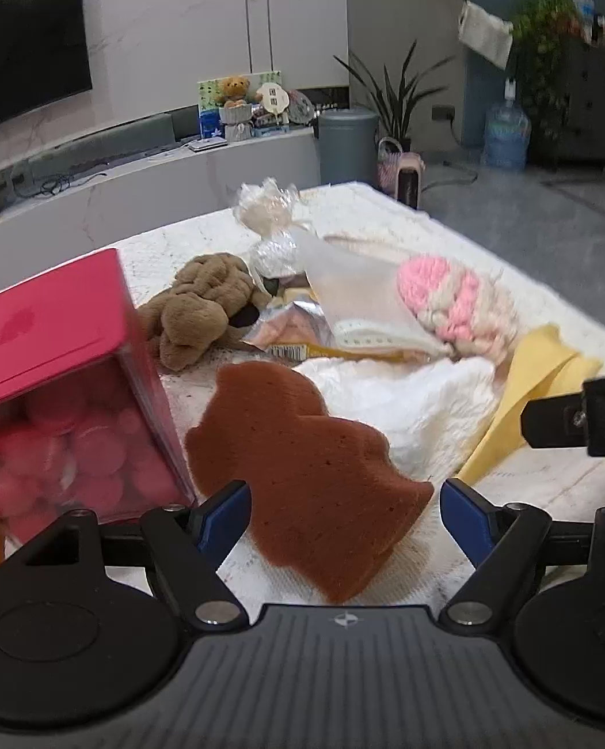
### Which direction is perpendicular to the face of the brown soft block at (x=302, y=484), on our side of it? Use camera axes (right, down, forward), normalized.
[-0.53, -0.15, -0.84]

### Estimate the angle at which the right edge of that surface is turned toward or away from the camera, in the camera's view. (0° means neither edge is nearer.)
32 degrees toward

